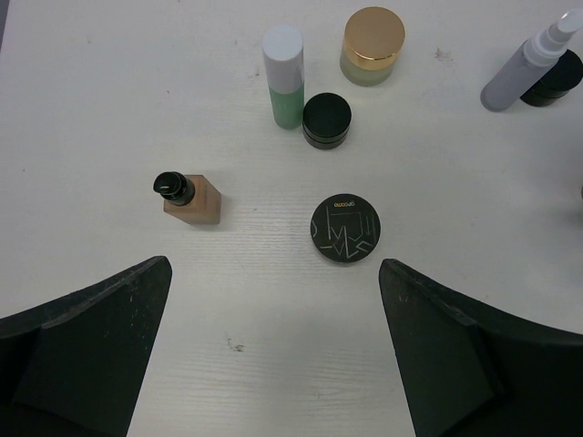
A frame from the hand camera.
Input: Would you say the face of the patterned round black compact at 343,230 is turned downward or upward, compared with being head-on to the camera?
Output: Up
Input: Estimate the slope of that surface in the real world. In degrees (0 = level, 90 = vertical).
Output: 0 degrees
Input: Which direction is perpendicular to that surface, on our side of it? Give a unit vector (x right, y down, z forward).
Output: (-0.03, -0.19, -0.98)
